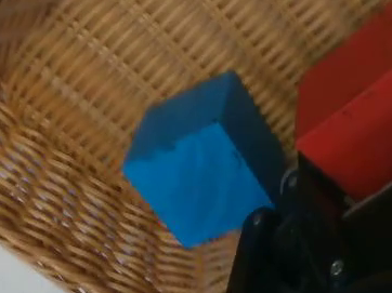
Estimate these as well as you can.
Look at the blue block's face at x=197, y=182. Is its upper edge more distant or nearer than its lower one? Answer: nearer
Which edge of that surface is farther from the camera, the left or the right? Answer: the left edge
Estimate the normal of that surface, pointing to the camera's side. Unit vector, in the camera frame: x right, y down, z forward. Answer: [-0.22, 0.51, -0.83]
